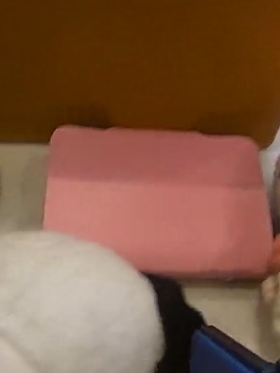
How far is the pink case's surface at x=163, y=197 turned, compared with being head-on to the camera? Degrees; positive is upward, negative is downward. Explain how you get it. Normal (right, down, forward): [0.12, -0.53, -0.84]
Result: 31
